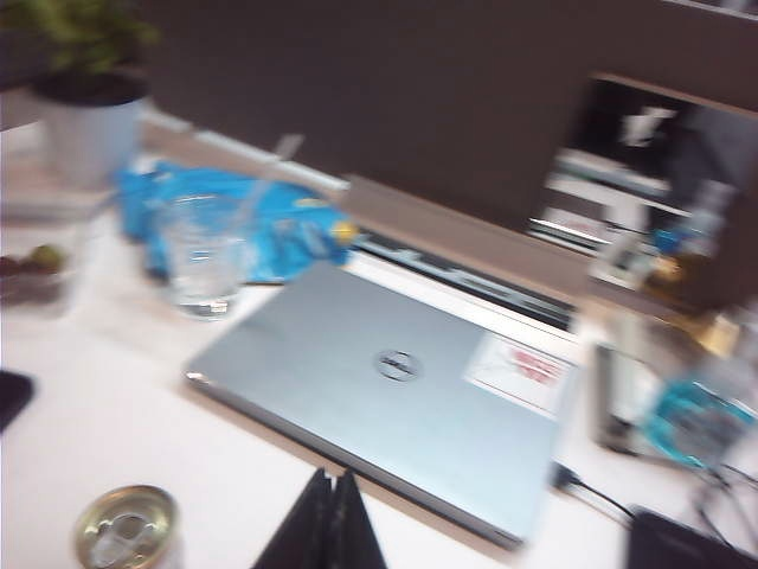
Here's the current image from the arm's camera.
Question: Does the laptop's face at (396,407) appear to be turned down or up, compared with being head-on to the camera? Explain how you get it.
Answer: Normal (right, down, forward): (0.15, -0.81, -0.57)
Result: up

